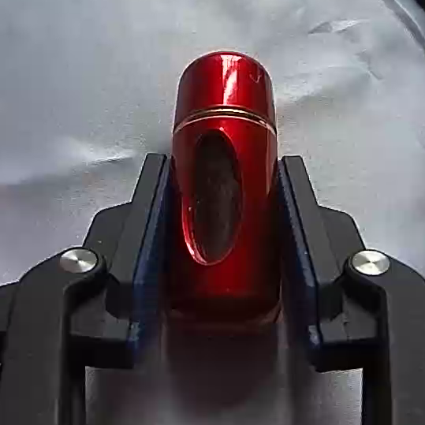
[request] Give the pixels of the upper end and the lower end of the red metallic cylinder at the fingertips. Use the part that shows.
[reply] 224,51 and 223,328
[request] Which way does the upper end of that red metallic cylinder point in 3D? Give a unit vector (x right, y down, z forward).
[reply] (0.02, -0.93, 0.36)
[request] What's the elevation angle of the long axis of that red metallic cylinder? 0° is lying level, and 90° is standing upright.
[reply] 2 degrees
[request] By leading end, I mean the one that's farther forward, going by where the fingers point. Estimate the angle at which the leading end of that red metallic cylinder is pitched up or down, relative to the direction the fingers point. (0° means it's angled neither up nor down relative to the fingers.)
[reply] up by 33 degrees
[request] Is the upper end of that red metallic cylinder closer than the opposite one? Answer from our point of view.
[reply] nope
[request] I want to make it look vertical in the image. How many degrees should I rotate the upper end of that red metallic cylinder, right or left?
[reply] 0 degrees
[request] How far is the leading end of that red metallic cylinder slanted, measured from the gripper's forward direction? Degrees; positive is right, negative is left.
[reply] 1
